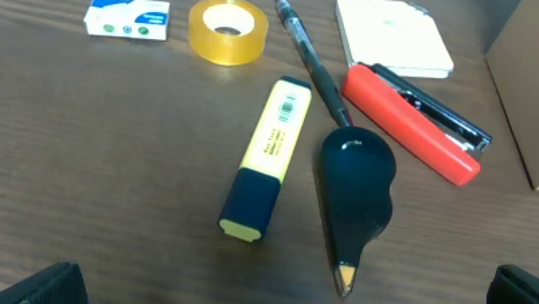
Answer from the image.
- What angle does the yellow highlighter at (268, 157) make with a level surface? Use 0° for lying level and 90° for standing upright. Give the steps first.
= Ends: upper (296, 79); lower (238, 238)
Axis, lower to upper (right, down, forward): (0.28, -0.75, 0.60)
Up: (0.15, -0.58, -0.80)
Result: 0 deg
